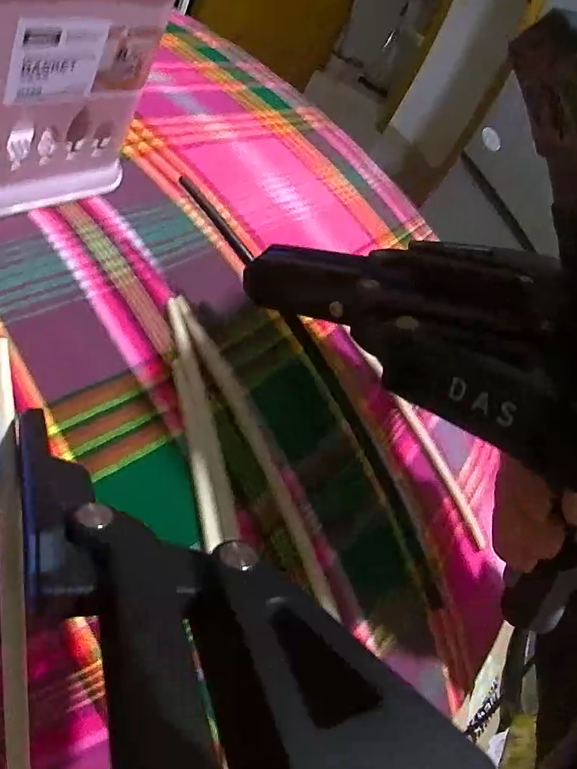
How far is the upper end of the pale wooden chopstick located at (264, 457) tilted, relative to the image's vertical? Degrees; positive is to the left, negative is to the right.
25
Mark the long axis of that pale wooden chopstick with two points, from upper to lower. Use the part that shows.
(178, 297) and (332, 622)
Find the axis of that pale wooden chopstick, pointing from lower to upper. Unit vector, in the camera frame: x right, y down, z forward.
x=-0.51, y=-0.85, z=0.09
